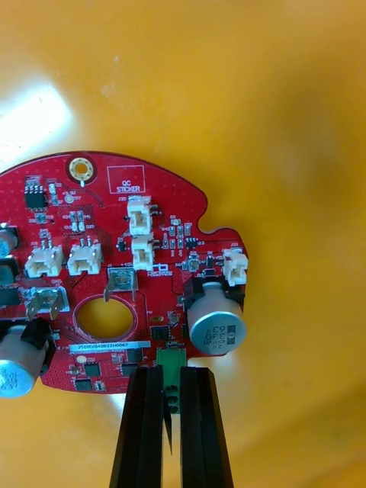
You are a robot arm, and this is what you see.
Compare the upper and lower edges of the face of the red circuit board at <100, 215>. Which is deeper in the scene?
lower
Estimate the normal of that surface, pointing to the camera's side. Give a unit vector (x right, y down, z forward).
x=0.12, y=0.40, z=-0.91
